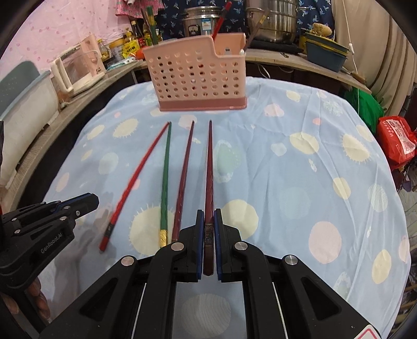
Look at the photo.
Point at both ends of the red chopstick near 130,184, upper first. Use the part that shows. 168,122 and 101,250
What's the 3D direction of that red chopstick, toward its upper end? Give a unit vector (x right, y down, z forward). (0.25, -0.78, 0.58)
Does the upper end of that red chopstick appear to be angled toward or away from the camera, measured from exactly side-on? Away
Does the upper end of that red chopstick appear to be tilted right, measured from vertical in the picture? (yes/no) Yes
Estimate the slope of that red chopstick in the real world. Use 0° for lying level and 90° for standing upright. 1°
